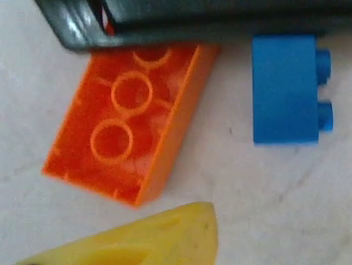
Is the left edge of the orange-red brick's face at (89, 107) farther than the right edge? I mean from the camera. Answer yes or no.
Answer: yes
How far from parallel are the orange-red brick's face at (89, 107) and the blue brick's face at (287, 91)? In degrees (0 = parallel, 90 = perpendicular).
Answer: 7°
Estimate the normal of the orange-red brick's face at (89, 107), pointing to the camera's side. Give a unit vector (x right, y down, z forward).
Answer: [-0.20, 0.01, -0.98]
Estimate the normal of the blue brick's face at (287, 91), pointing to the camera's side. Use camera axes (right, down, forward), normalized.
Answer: [-0.32, 0.01, -0.95]
